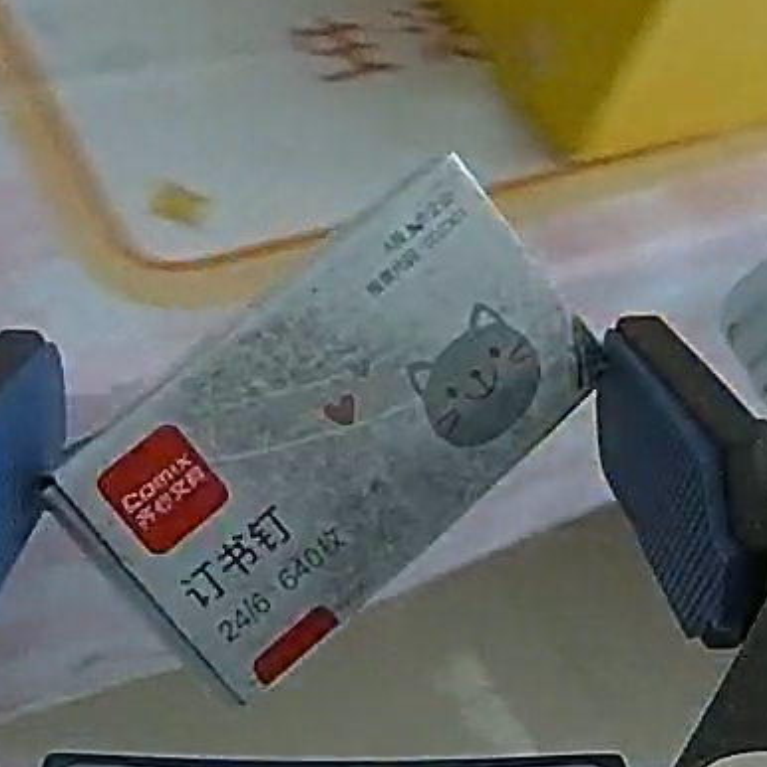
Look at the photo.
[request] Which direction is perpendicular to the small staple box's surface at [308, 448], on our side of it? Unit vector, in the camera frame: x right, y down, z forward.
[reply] (0.27, 0.08, -0.96)
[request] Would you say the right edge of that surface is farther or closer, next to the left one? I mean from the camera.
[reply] Farther
